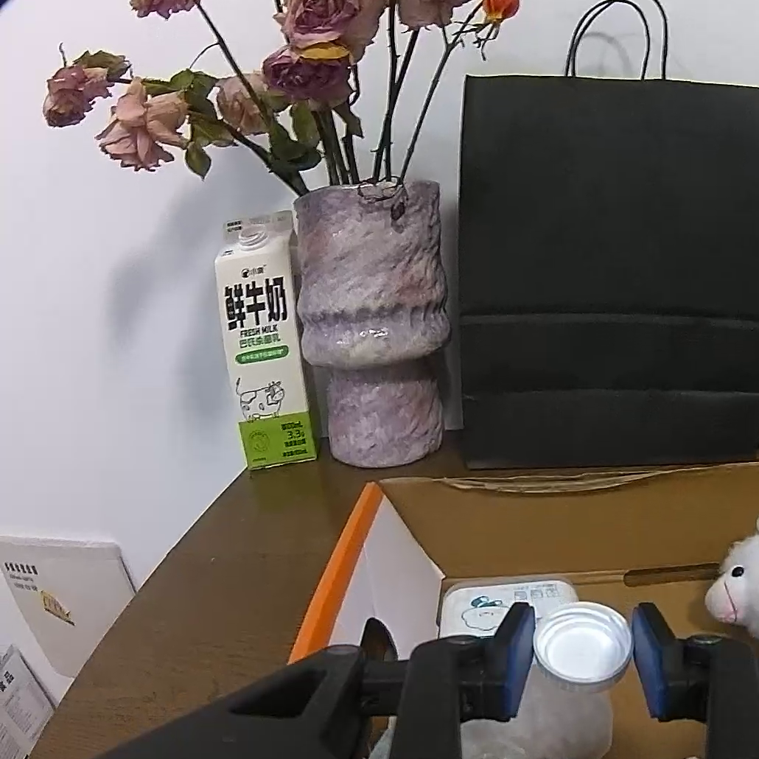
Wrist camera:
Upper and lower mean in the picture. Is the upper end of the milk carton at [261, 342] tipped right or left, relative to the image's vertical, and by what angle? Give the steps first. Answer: Ends: upper [246, 218]; lower [286, 465]
Result: left by 9°
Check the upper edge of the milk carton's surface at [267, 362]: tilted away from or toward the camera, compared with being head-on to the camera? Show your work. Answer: Normal (right, down, forward): x=-0.01, y=0.22, z=-0.97
Result: toward
